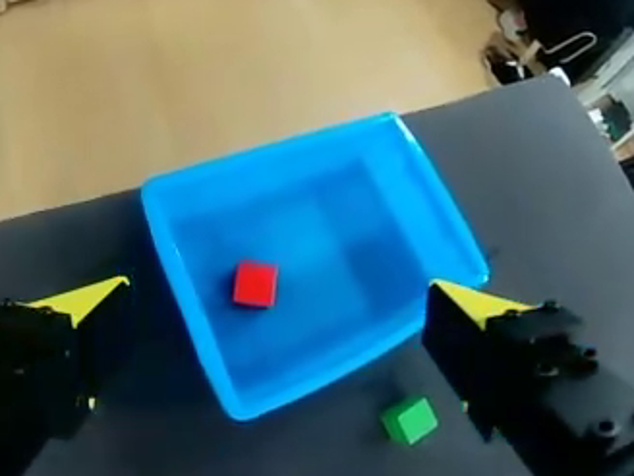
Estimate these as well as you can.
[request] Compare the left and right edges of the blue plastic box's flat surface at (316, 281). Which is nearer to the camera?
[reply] Left
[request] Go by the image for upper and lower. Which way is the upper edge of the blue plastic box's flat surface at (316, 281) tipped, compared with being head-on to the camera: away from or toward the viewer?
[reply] Away
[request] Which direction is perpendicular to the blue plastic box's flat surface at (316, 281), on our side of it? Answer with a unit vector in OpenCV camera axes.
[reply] [0.32, -0.30, -0.90]
